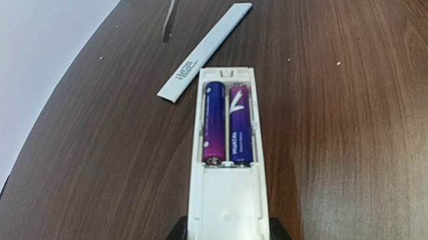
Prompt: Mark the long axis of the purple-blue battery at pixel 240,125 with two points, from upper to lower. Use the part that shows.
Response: 238,85 and 241,165

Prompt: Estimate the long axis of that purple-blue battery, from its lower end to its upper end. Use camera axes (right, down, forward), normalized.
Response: [0.03, -0.80, 0.60]

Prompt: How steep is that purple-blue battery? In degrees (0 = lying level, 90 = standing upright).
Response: 1 degree

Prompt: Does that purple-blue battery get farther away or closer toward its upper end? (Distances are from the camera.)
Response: farther away

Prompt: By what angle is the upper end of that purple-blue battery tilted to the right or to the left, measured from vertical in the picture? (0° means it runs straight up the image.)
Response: to the left by 2 degrees

